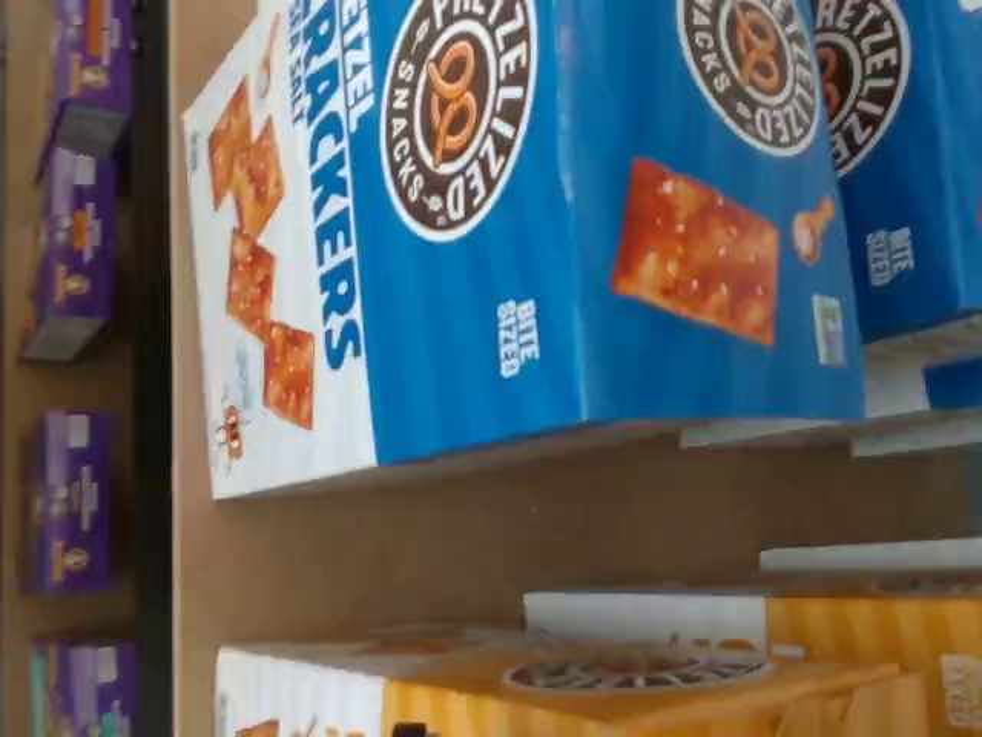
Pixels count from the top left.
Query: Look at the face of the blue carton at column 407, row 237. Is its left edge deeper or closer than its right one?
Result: Deeper.
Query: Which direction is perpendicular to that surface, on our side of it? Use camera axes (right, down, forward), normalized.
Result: x=-0.83, y=-0.02, z=-0.56
